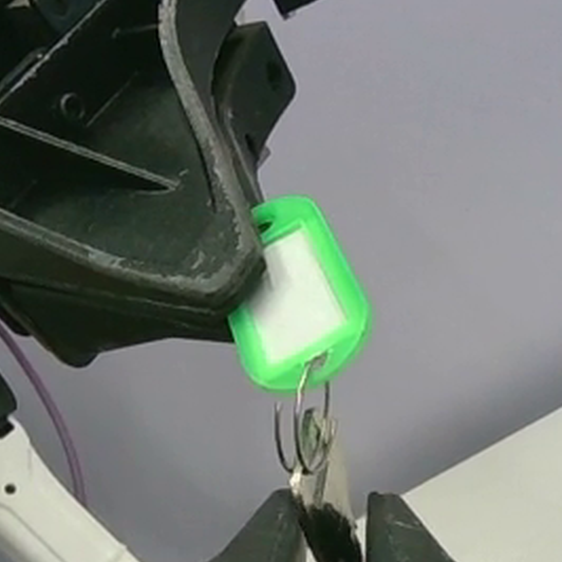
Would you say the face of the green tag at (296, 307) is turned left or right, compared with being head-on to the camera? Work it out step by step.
Normal (right, down, forward): x=-0.45, y=-0.66, z=-0.60
Result: left
